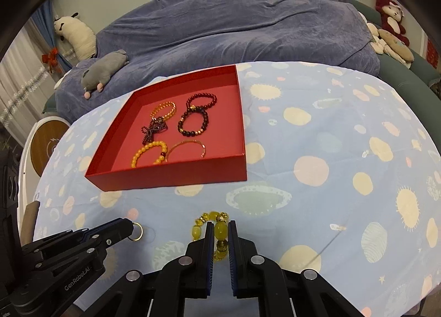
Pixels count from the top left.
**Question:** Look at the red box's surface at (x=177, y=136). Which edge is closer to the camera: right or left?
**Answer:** right

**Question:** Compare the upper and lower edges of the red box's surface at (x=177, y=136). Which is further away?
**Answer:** upper

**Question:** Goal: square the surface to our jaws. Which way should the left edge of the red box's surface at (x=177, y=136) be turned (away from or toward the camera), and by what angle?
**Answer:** turn it 11° toward the camera

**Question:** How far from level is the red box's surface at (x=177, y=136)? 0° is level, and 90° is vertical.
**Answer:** 0°

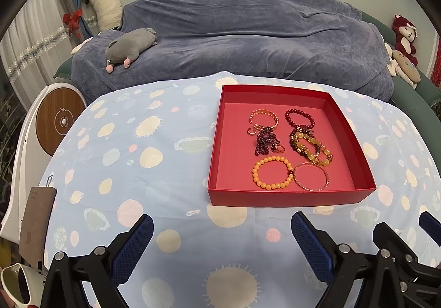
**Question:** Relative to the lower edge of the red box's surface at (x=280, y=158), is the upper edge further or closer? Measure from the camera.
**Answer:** further

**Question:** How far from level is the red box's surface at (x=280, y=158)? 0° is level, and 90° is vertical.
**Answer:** 0°

